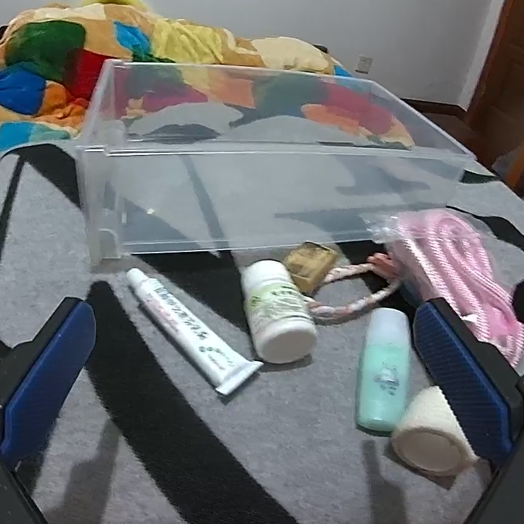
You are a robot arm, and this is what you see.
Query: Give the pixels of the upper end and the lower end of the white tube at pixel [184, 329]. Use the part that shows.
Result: [130, 269] and [241, 386]
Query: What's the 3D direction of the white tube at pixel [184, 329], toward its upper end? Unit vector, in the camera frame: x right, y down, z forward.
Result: (-0.71, -0.60, 0.37)
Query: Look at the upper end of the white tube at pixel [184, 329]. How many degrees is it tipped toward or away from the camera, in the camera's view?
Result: away by 24°
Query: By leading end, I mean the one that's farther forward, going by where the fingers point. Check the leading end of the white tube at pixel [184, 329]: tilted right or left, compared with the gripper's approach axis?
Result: left
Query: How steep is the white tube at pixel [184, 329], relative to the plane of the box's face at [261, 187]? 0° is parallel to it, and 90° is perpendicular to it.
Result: 59°
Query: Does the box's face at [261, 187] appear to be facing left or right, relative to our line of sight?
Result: right
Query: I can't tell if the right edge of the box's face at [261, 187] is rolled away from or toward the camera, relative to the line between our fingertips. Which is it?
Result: away
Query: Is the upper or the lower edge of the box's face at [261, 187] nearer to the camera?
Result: upper
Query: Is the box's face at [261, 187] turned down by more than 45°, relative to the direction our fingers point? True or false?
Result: false
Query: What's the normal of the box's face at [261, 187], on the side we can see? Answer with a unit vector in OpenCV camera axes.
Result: (0.26, 0.73, -0.63)
